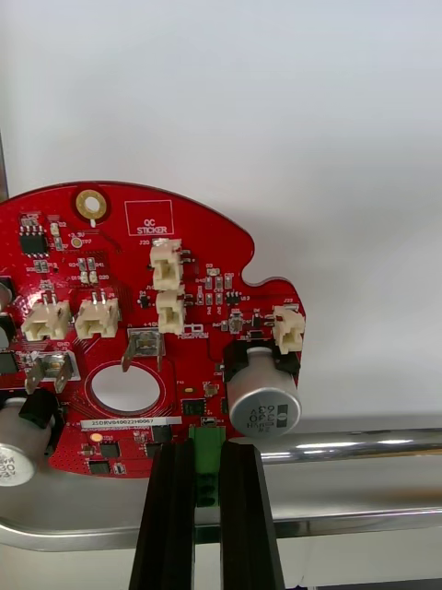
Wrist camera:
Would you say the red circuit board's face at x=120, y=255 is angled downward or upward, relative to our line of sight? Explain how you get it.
Normal (right, down, forward): [0.07, 0.47, -0.88]
Result: Down

